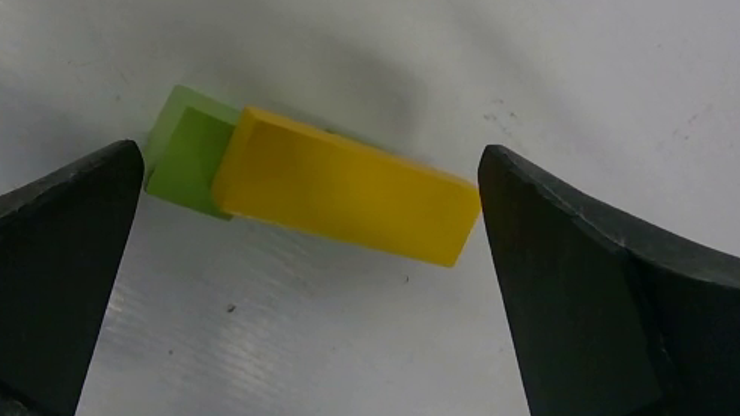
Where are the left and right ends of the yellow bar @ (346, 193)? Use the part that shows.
(220, 156) and (475, 231)
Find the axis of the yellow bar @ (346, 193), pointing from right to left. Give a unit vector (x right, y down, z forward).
(-0.82, -0.23, -0.52)
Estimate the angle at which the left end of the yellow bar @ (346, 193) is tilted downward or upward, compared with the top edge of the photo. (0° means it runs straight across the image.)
upward by 16°
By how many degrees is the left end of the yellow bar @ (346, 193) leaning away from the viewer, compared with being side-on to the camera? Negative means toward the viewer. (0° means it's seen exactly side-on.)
-30
